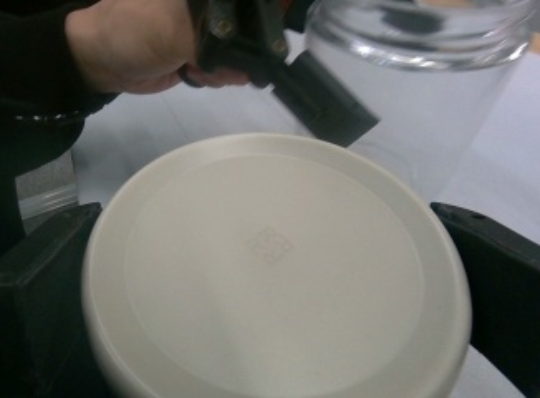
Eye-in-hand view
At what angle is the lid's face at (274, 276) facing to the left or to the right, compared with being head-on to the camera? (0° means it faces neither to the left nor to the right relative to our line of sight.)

to the right by 7°

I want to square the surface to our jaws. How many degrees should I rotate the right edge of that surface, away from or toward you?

0°

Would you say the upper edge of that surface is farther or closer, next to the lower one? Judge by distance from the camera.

farther

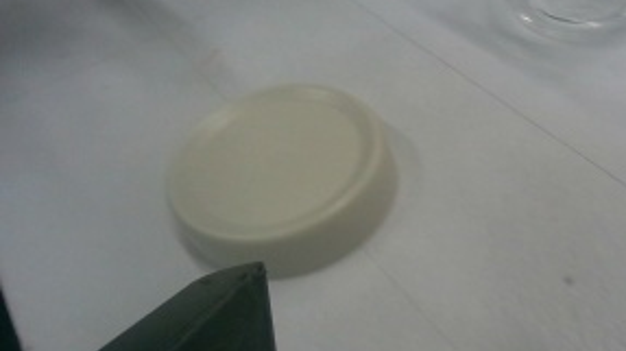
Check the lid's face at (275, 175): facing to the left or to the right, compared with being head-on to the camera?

to the left

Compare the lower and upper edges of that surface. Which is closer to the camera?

the lower edge

